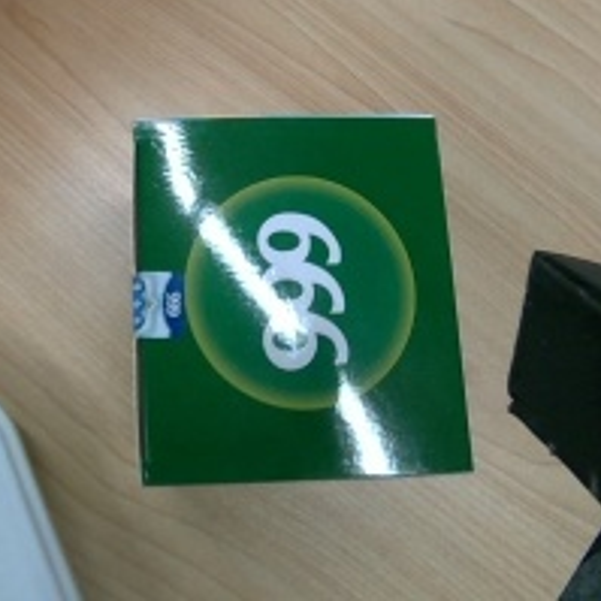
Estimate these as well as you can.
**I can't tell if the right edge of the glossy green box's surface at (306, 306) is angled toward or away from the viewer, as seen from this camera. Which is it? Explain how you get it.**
Normal (right, down, forward): x=0.21, y=-0.10, z=-0.97
Result: Away.

